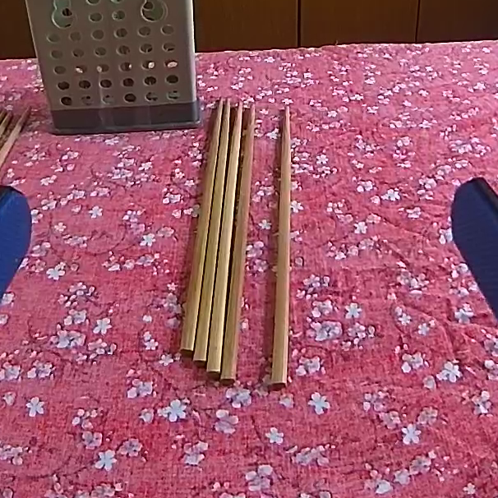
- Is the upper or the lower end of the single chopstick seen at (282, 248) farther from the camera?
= The upper end.
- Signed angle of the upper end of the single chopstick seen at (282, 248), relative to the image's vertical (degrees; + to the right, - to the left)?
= 1
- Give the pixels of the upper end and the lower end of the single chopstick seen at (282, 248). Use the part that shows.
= (284, 108) and (278, 386)
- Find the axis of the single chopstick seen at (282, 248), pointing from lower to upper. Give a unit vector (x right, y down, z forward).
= (0.06, -0.71, 0.70)
